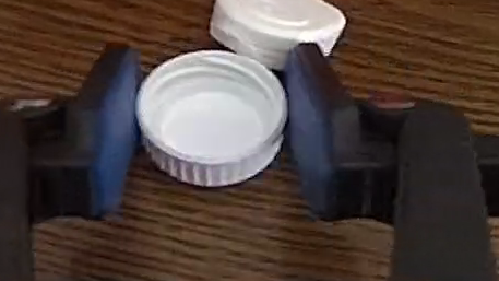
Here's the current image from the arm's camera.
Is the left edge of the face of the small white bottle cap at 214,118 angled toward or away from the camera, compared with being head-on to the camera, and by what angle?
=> toward the camera by 8 deg
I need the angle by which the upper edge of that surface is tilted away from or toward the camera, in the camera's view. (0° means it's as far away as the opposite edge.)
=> toward the camera by 6 deg
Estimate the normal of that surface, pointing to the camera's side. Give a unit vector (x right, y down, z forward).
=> [0.18, 0.13, -0.98]
